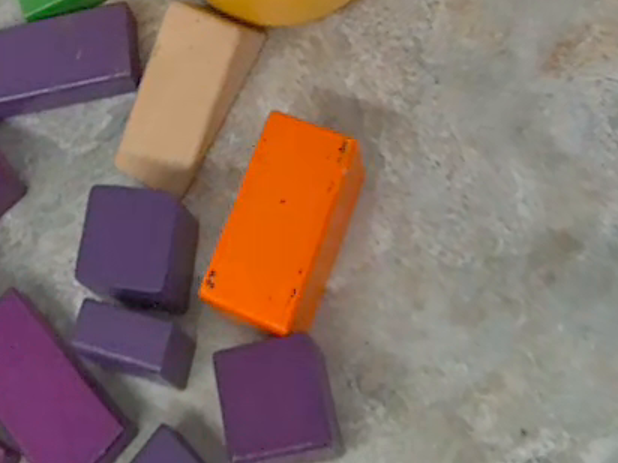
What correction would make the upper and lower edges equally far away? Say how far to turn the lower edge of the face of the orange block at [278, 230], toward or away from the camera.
turn it 15 degrees away from the camera
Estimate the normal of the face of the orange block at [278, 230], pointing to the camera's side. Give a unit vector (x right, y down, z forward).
x=-0.10, y=-0.25, z=-0.96
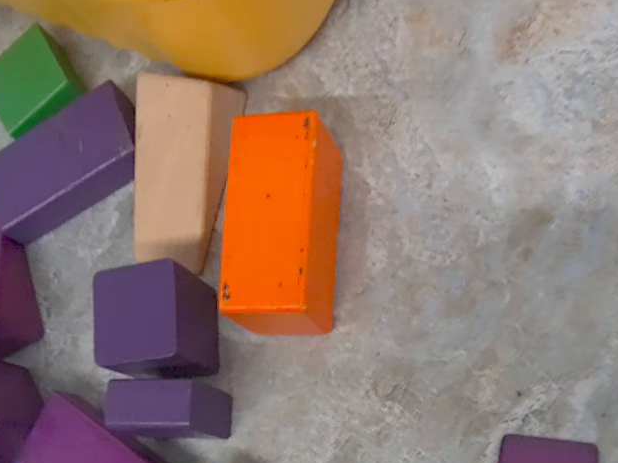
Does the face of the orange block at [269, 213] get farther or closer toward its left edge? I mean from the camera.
farther
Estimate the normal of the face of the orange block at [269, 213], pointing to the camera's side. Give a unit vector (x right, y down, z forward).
x=-0.30, y=-0.30, z=-0.91
